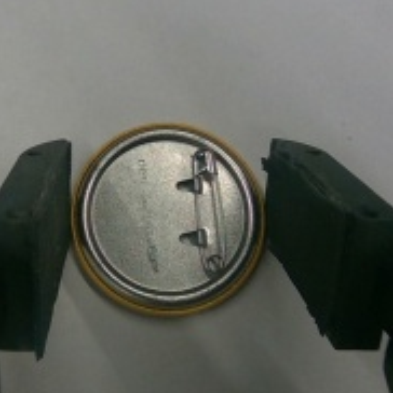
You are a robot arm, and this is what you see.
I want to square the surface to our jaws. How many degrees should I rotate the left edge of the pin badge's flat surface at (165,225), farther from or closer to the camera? Turn it closer to the camera by 1 deg.
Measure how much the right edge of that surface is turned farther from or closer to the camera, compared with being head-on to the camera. Farther by 4 deg.
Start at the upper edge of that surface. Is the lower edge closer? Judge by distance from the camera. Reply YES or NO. YES
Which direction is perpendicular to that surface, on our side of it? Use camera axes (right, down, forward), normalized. [0.13, -0.24, -0.96]
